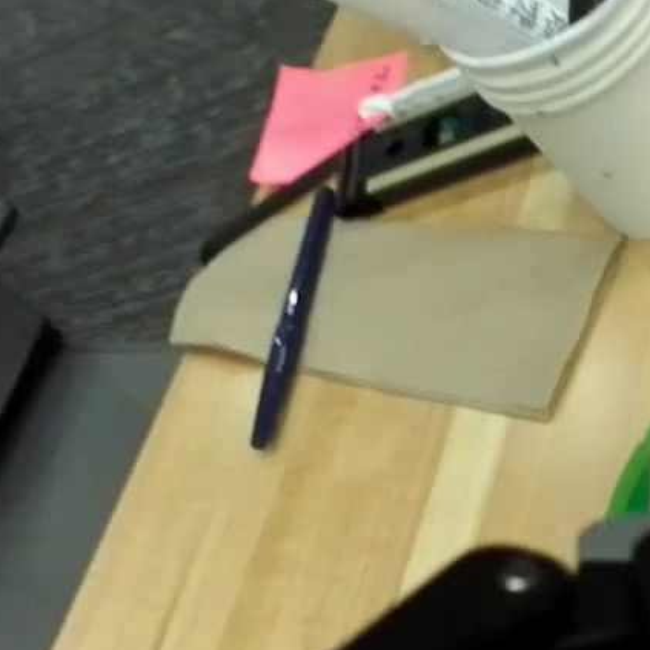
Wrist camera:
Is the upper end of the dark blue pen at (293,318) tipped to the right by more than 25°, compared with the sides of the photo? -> No
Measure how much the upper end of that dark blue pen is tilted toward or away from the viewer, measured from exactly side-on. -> 30° away
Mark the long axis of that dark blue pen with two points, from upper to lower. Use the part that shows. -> (328,187) and (259,449)
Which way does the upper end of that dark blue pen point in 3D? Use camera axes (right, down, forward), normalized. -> (0.21, -0.85, 0.49)
